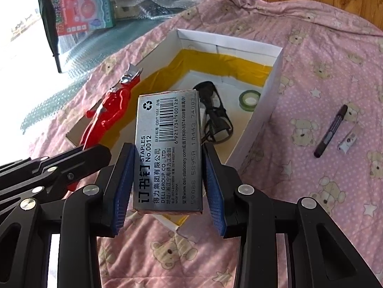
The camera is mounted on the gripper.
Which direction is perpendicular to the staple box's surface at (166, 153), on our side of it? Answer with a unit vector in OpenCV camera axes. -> x=-0.16, y=-0.25, z=-0.95
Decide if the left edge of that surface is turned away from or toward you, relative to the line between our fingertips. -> away
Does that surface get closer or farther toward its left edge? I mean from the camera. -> farther
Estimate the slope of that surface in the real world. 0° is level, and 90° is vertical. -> 17°
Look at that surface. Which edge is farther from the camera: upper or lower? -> upper
